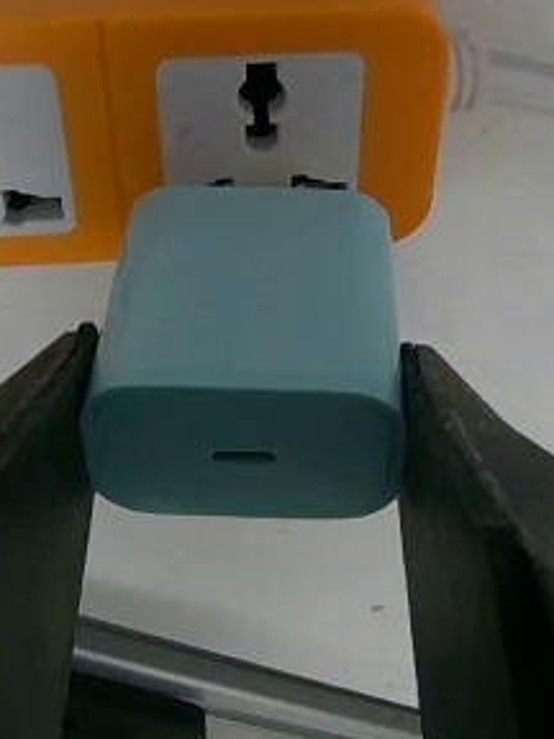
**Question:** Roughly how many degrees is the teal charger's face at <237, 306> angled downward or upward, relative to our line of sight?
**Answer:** 48° upward

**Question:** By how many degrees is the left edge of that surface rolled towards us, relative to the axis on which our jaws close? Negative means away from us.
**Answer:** 1

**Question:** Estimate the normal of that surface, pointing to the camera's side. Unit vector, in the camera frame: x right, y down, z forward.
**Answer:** (0.02, -0.70, -0.72)

